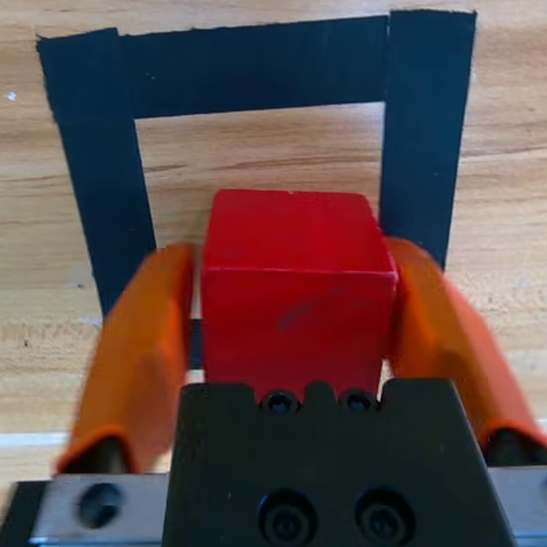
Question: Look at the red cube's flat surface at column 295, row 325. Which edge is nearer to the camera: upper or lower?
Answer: upper

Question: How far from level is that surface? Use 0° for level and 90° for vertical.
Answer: 3 deg

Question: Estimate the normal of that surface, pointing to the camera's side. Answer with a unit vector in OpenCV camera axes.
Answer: x=-0.01, y=0.50, z=-0.87

